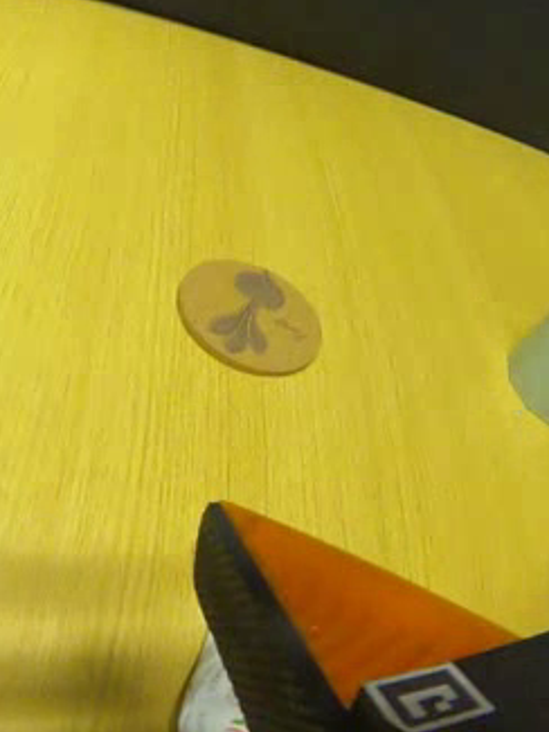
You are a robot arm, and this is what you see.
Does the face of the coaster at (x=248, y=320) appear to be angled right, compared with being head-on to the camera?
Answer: Yep.
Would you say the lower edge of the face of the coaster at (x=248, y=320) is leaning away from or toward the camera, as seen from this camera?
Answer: Toward.
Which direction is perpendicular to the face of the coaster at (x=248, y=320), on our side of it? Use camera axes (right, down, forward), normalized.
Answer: x=0.46, y=-0.57, z=-0.68
